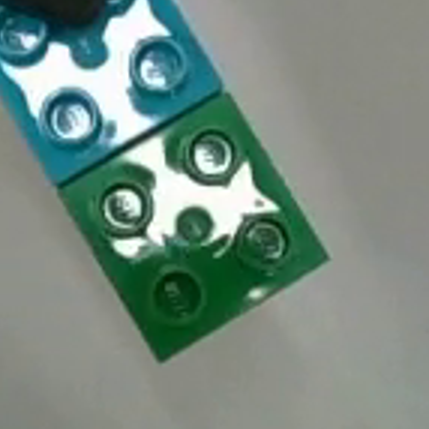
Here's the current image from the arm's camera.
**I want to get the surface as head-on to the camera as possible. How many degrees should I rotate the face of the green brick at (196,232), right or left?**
turn it 2 deg right

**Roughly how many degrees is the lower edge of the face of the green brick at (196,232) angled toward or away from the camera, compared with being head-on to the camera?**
3 deg toward the camera

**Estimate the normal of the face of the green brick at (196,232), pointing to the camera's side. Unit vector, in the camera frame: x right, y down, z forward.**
[-0.02, -0.07, -1.00]

